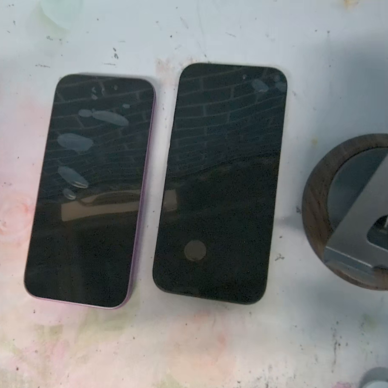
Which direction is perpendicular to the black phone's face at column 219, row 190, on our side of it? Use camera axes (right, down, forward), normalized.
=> [0.01, -0.33, -0.94]
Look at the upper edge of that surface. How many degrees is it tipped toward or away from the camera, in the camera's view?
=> away by 20°
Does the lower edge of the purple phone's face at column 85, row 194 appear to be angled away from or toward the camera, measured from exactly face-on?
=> toward
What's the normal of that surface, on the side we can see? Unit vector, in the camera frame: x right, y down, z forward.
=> [0.03, -0.33, -0.94]
